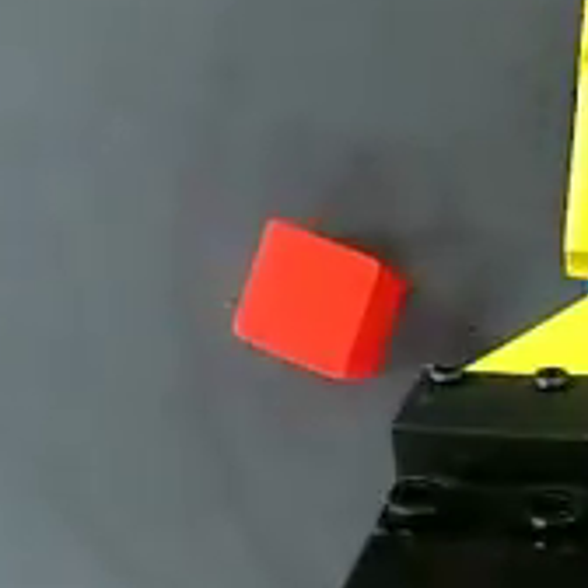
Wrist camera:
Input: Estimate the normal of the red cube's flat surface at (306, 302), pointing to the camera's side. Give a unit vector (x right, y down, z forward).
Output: [-0.35, -0.10, -0.93]
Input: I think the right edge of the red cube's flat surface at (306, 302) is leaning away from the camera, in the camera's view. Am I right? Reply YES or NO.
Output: NO
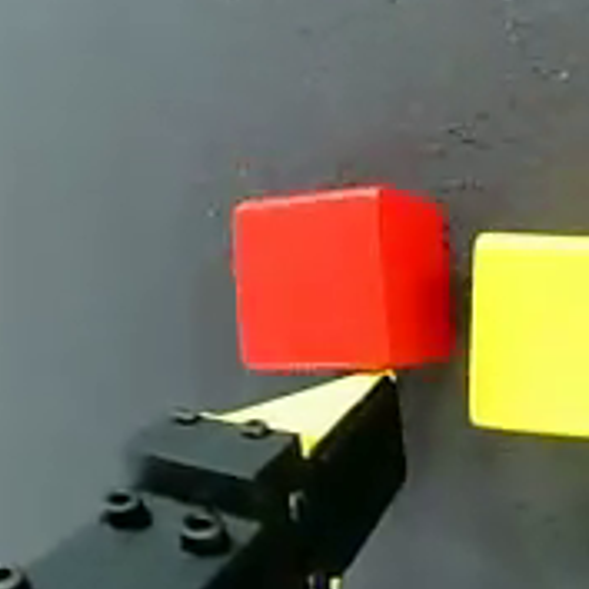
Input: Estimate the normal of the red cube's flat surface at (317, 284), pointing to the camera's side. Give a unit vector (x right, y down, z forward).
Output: [-0.50, 0.02, -0.86]
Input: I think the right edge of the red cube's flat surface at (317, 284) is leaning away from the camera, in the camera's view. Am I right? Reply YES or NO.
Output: NO
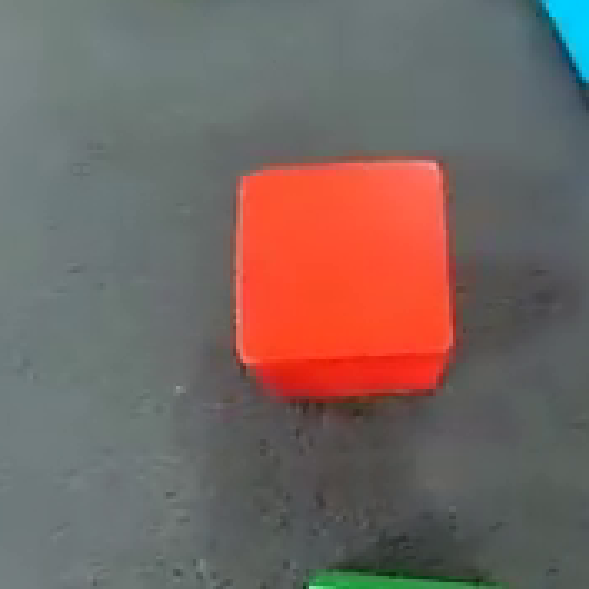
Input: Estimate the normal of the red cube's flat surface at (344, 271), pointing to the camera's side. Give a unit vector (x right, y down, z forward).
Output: [-0.15, -0.32, -0.94]
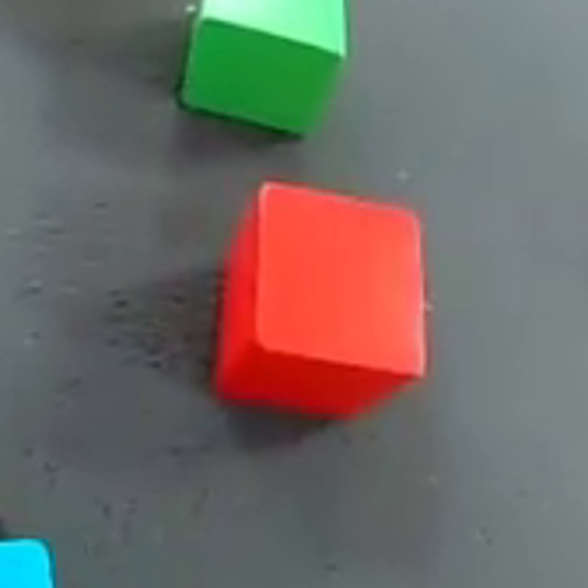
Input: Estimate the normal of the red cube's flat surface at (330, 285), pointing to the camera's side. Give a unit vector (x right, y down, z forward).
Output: [0.30, -0.36, -0.88]
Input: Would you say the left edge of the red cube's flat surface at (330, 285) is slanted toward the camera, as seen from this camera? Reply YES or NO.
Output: YES
